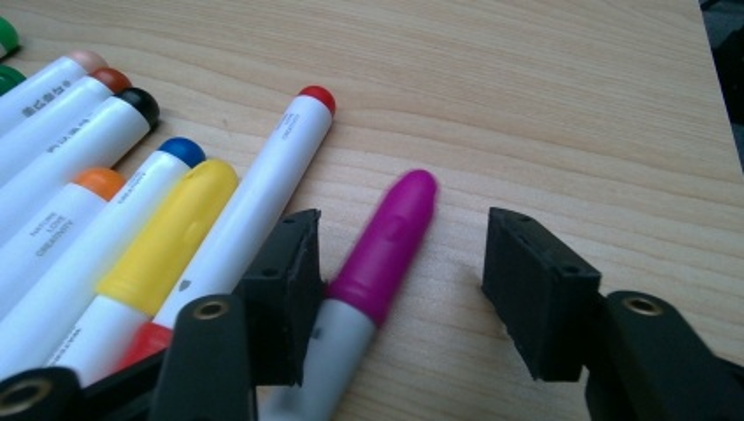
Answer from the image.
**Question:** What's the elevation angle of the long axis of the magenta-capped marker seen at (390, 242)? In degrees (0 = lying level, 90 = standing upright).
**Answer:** 0 degrees

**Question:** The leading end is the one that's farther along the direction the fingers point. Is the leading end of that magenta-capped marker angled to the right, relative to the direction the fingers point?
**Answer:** yes

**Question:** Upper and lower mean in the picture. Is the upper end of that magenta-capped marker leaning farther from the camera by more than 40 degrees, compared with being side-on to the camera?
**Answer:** no

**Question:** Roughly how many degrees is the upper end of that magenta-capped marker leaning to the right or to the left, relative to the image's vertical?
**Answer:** 29 degrees to the right

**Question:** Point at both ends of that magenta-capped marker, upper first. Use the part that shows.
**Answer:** (428, 172) and (352, 313)

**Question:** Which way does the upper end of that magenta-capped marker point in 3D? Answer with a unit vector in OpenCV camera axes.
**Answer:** x=0.46, y=-0.76, z=0.46

